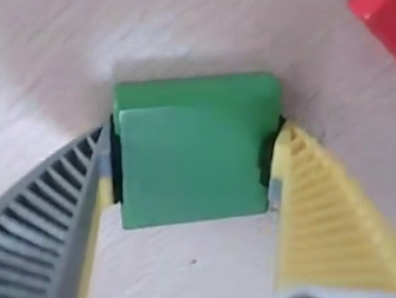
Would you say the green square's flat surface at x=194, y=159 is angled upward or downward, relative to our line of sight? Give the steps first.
Normal (right, down, forward): (0.21, 0.53, -0.82)
Result: downward

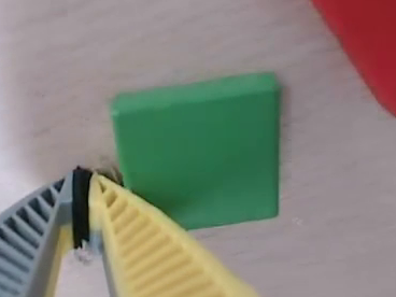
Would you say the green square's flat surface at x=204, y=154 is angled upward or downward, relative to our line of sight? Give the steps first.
Normal (right, down, forward): (0.18, 0.56, -0.81)
Result: downward

